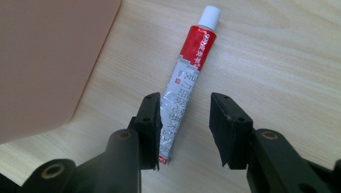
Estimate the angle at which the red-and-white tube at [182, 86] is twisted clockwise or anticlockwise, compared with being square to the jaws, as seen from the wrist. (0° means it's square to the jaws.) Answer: 18° clockwise
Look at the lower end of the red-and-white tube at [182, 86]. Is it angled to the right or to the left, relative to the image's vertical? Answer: To the left
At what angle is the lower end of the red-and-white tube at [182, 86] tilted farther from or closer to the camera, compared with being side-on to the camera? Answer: 6° farther from the camera
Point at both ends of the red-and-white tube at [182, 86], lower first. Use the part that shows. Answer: [156, 160] and [211, 5]
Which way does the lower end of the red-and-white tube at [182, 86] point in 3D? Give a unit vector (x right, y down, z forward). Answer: [-0.32, 0.93, 0.17]
